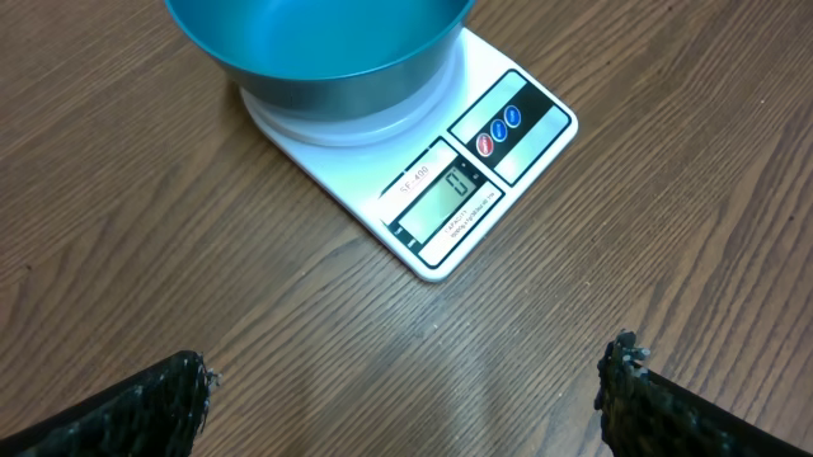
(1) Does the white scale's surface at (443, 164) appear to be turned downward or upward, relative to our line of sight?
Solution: Up.
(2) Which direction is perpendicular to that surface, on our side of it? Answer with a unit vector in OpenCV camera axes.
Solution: [0.06, -0.25, -0.97]
